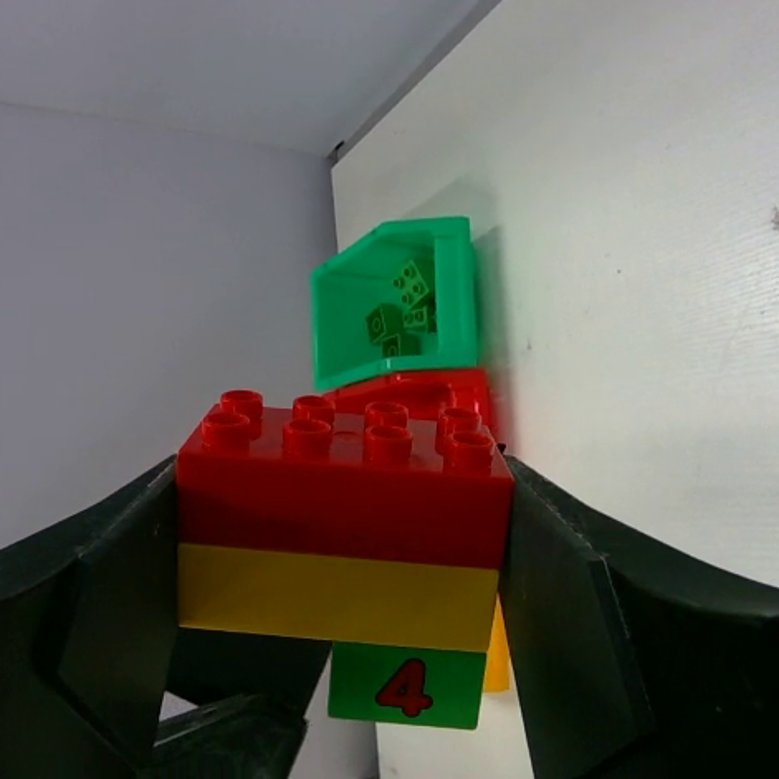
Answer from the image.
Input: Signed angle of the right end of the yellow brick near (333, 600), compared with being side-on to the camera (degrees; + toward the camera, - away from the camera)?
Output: 3
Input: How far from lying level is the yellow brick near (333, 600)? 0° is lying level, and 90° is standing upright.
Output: 58°.
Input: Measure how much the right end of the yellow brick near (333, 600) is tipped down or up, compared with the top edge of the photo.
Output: Down by 6°.
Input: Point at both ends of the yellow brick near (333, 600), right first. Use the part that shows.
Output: (496, 616) and (173, 583)
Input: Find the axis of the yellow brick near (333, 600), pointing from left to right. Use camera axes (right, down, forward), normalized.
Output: [1.00, 0.08, 0.00]
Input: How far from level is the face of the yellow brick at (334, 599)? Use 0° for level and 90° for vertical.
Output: 58°.
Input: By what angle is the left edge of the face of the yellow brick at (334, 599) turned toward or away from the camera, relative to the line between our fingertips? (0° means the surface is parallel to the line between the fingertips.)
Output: Away from the camera by 4°.
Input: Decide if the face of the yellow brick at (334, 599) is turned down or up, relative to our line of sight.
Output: Down.
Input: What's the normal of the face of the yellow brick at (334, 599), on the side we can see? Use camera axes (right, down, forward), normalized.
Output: [-0.01, 0.22, -0.97]
